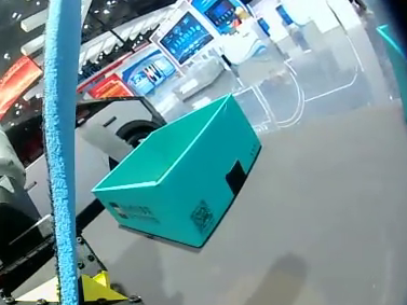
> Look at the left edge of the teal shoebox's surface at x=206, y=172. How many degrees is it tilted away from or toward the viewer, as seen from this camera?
45 degrees toward
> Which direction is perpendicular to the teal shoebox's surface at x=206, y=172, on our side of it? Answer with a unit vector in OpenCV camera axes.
(0.69, -0.17, -0.70)
